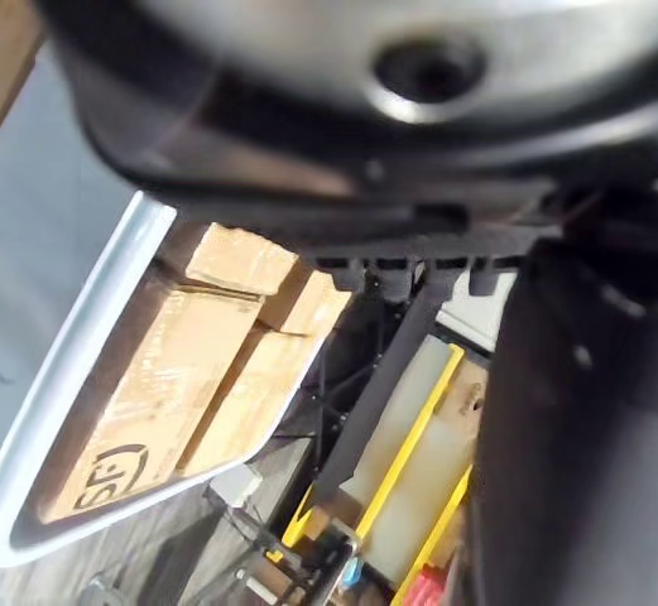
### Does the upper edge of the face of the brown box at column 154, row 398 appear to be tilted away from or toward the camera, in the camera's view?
toward the camera

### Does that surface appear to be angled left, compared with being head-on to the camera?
nope

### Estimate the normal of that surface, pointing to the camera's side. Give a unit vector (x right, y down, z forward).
(0.76, 0.46, -0.46)

